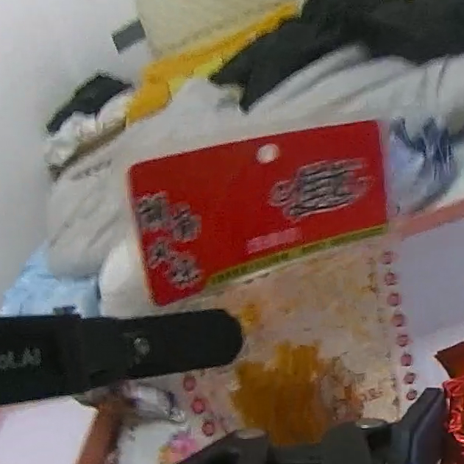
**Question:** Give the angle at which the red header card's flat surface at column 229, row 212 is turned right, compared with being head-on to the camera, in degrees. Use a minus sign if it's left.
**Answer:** 13

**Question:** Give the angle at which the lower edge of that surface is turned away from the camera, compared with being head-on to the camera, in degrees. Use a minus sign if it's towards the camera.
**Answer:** 0

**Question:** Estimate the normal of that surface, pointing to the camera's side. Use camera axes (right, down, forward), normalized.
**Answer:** x=0.24, y=0.02, z=-0.97

